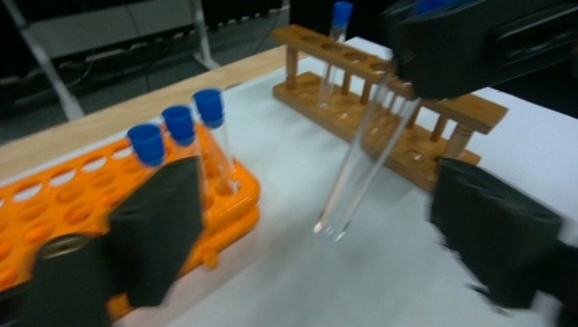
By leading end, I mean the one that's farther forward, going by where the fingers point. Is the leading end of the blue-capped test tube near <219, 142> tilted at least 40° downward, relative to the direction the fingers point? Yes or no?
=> yes
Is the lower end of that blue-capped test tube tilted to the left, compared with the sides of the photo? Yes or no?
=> no
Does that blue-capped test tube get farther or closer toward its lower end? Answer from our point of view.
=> farther
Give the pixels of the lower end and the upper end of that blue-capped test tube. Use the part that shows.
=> <229, 195> and <208, 88>
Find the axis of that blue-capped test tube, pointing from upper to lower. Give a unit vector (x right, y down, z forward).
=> x=-0.01, y=0.71, z=0.70
